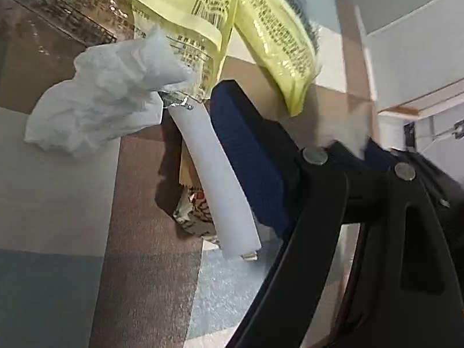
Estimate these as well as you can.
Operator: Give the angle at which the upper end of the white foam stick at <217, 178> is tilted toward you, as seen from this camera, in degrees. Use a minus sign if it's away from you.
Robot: 6
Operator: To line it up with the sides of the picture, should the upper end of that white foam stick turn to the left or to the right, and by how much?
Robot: turn it 22 degrees to the right
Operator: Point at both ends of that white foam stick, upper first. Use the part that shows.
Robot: <184, 100> and <247, 254>
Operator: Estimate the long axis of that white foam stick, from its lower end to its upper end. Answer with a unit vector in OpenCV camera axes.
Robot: x=-0.40, y=-0.91, z=-0.10
